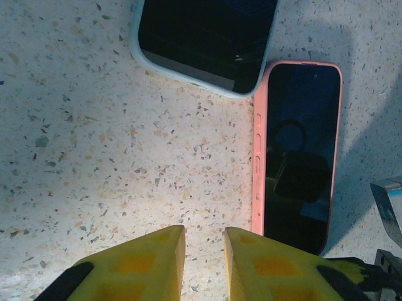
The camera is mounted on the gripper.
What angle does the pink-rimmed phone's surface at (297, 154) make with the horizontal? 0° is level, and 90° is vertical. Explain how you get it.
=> Normal (right, down, forward): [0.43, 0.16, -0.89]
Up: [0.49, 0.16, -0.85]
Result: 4°
